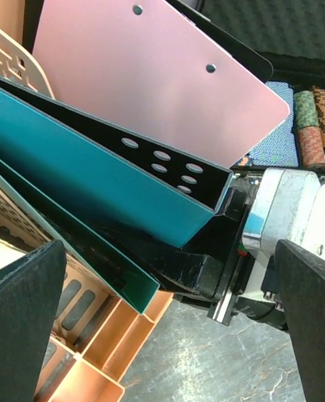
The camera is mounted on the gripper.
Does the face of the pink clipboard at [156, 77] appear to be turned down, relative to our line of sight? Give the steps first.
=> Normal (right, down, forward): [-0.41, 0.68, -0.61]
Result: yes
